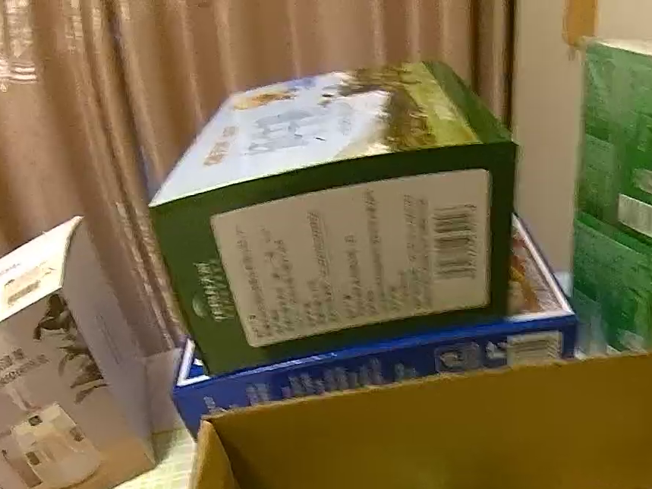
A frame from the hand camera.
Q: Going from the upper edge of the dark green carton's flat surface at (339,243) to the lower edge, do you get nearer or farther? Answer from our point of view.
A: Farther
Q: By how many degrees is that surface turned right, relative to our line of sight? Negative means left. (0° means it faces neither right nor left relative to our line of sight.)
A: 1
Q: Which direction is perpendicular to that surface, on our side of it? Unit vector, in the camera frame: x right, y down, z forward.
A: (0.00, 0.46, -0.89)
